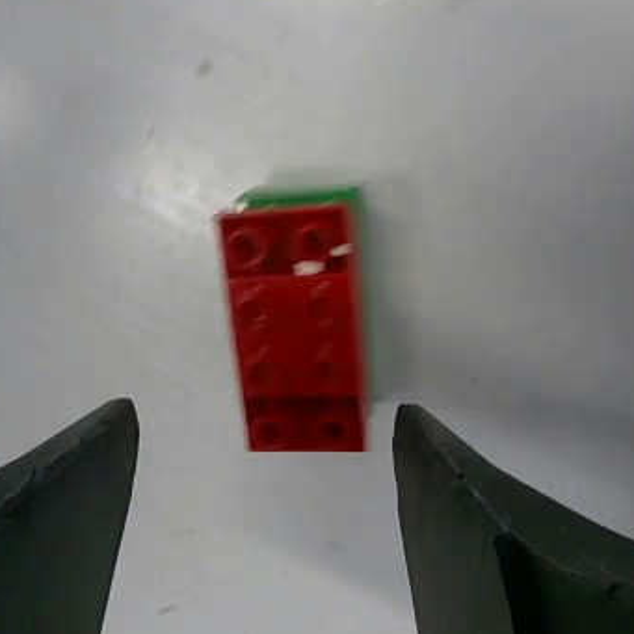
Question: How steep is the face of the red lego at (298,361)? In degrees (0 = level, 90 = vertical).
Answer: 4 deg

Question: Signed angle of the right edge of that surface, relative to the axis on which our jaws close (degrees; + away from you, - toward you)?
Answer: -7

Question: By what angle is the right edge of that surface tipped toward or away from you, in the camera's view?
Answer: 8 deg toward

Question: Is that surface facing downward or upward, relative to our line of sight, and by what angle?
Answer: 24 deg down

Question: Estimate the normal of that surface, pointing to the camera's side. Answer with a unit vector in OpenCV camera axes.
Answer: [-0.10, 0.35, -0.93]

